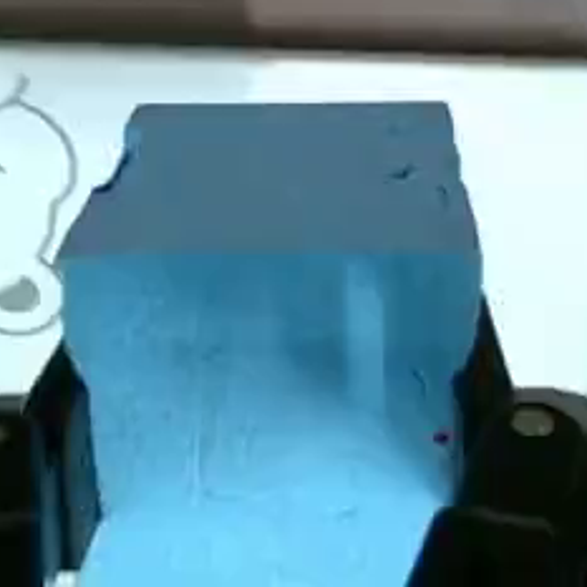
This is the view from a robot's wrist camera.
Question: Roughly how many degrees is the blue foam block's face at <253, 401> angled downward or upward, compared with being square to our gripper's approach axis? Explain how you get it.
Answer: Normal (right, down, forward): (-0.06, 0.41, -0.91)
Fingers: (0.05, -0.41, 0.91)
Result: 0°

